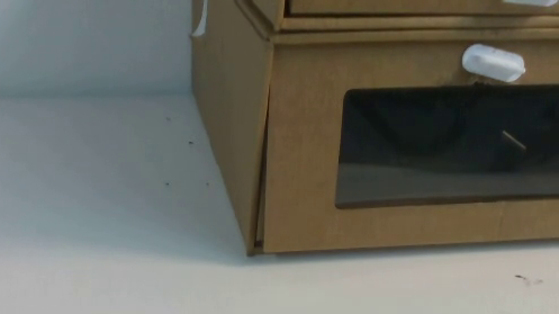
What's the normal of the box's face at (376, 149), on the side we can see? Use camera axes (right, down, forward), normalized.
(0.22, 0.41, -0.88)
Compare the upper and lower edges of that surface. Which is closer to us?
Upper.
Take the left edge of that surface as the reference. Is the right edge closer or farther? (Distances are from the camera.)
Farther.
